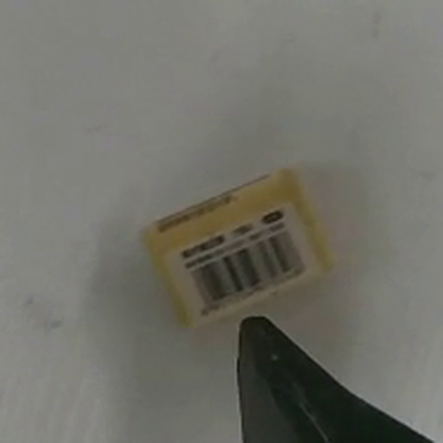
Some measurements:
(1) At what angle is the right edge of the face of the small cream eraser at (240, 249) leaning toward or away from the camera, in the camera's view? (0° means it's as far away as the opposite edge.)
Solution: away from the camera by 2 degrees
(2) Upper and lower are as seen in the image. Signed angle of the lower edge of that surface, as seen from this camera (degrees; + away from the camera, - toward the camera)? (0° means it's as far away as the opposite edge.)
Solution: 3
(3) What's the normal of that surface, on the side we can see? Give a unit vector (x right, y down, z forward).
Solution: [0.02, 0.02, -1.00]
